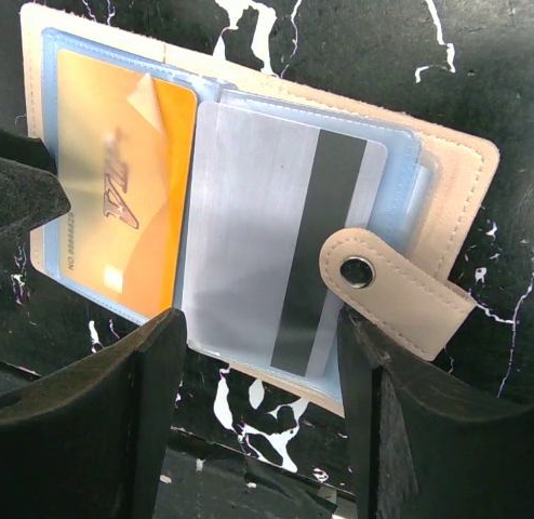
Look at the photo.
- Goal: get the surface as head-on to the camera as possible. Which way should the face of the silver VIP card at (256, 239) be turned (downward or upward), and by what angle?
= Turn it up by 23 degrees
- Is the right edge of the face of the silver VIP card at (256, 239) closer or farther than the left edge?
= Closer
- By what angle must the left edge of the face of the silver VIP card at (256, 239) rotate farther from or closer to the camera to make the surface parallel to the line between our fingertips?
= Turn it closer to the camera by 21 degrees
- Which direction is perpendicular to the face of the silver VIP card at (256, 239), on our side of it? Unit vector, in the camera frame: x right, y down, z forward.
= x=-0.38, y=0.39, z=-0.84
